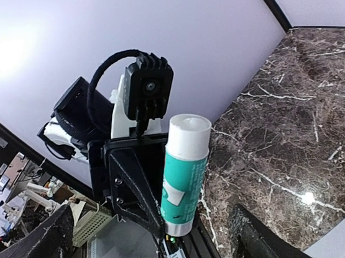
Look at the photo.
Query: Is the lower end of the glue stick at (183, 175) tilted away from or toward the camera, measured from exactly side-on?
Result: away
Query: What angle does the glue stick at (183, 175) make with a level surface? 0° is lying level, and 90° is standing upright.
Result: 42°
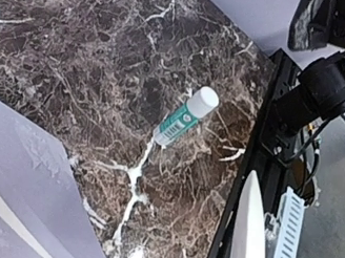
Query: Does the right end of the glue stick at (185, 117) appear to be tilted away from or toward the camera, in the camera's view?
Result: toward
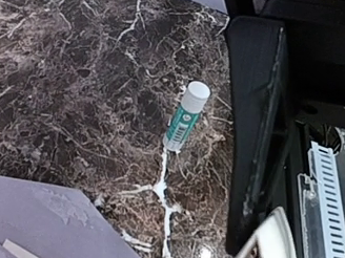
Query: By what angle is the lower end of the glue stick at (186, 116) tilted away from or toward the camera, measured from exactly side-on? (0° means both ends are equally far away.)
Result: away by 43°
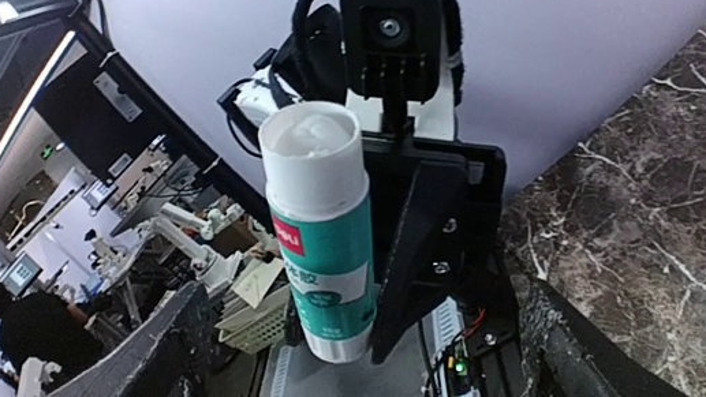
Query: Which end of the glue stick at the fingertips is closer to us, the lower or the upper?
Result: upper
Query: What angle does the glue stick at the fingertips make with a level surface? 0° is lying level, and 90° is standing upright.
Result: 53°
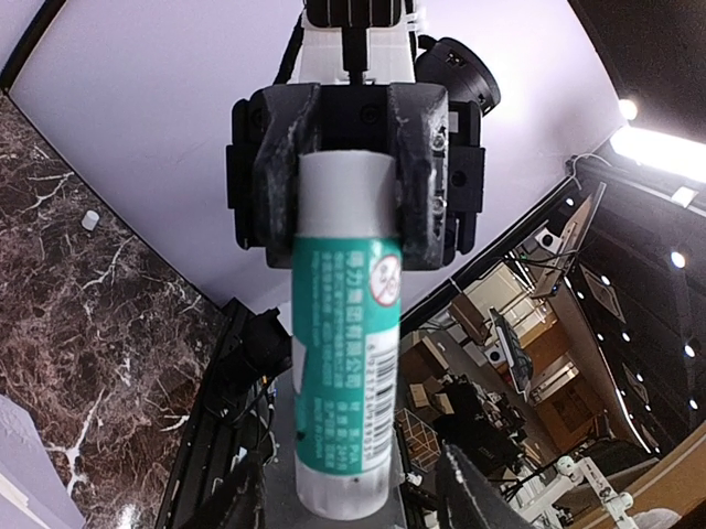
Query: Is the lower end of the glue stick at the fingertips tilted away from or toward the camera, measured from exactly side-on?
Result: away
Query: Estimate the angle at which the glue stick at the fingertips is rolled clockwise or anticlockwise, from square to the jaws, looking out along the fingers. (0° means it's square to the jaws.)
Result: clockwise by 1°
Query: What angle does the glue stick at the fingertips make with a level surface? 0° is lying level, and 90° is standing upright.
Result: 41°
